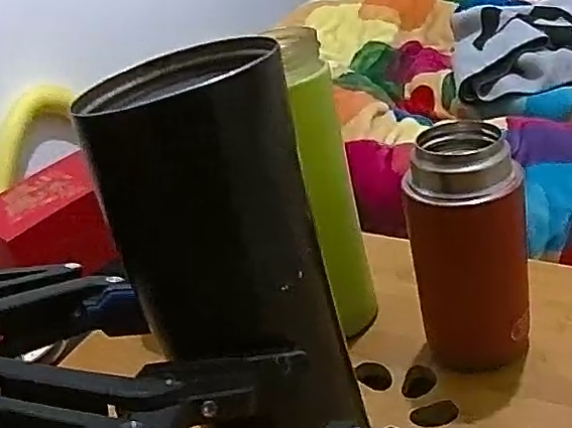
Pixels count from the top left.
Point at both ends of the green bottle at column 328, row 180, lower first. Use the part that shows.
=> column 365, row 336 and column 299, row 22
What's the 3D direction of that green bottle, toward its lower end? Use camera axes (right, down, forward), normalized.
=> (0.24, 0.87, 0.43)
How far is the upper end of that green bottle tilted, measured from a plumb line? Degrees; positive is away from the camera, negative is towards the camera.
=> 3
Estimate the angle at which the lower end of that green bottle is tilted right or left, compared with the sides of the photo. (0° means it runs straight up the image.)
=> Right by 12°
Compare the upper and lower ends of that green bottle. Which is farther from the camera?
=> The lower end
